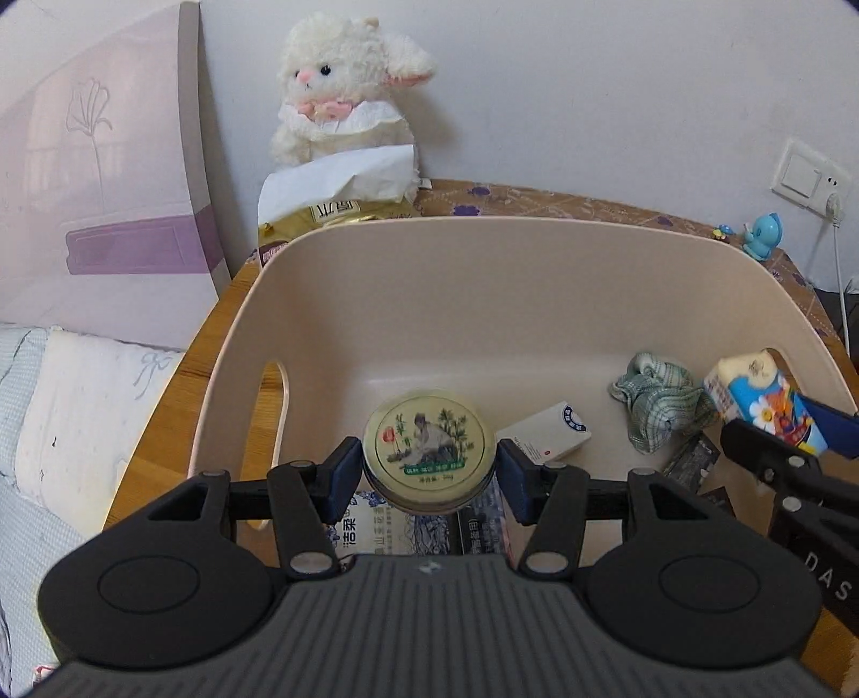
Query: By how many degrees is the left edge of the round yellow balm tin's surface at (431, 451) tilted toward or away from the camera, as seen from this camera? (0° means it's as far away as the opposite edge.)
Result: 1° away from the camera
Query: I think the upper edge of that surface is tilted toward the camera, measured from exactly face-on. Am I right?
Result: nope
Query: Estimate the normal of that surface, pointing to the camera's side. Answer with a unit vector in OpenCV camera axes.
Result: [-0.03, -0.62, -0.79]
